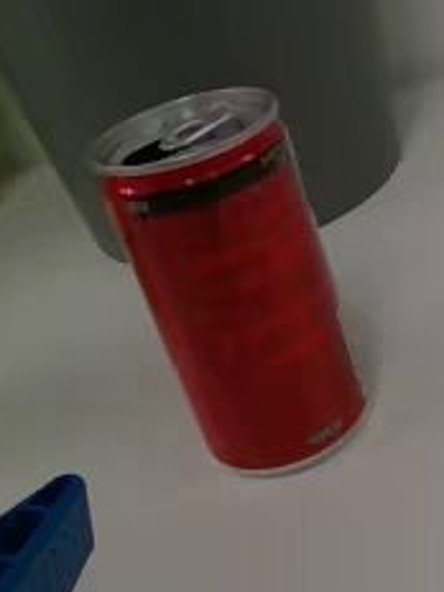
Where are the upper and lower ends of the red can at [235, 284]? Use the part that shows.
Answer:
[170, 101] and [300, 467]
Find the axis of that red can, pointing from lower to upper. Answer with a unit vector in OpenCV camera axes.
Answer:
x=-0.31, y=-0.86, z=-0.42
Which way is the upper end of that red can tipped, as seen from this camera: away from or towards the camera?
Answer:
Towards.
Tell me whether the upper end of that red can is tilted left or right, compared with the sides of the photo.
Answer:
Left.
